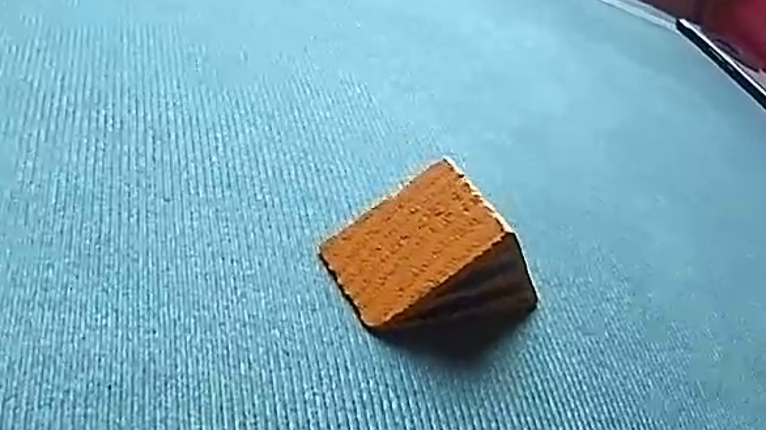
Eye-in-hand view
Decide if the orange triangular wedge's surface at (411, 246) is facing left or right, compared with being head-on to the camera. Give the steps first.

Normal (right, down, forward): [-0.32, -0.49, -0.81]
Result: Left.

